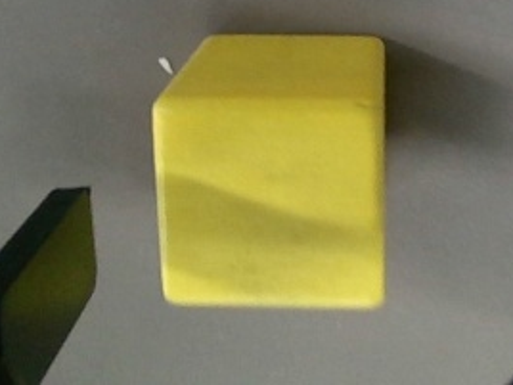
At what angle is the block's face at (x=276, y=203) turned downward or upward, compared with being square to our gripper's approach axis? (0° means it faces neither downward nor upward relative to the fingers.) 1° down
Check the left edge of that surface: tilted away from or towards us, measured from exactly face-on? away
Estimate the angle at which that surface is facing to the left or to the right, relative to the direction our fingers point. 3° left
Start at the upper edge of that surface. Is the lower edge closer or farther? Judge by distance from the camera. farther
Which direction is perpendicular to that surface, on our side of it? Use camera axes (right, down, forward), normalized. x=-0.17, y=0.46, z=-0.87
